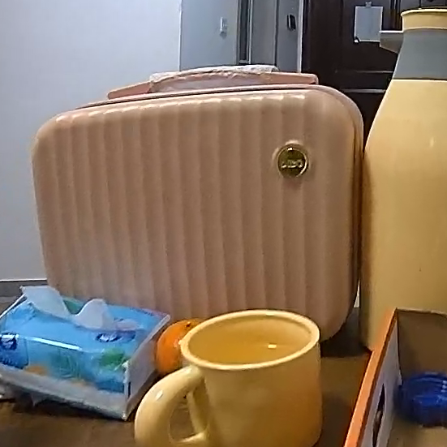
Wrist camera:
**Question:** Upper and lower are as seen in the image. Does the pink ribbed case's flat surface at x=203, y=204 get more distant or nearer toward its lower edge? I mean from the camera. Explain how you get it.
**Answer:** Normal (right, down, forward): (-0.28, 0.22, -0.93)
Result: more distant

